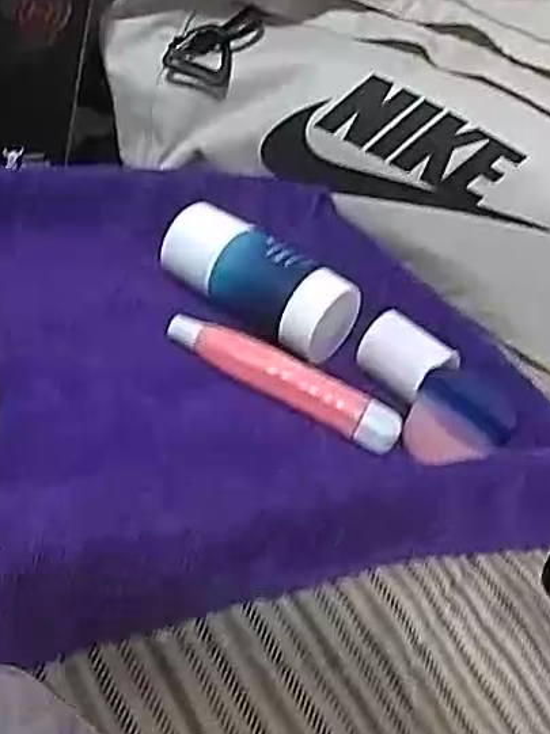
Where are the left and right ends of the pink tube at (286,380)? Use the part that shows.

(170,325) and (400,440)

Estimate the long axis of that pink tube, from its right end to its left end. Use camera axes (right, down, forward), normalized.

(-0.90, -0.43, 0.12)

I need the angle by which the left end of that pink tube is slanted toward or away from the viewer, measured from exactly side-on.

6° away

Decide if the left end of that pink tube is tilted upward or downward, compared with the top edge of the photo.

Up

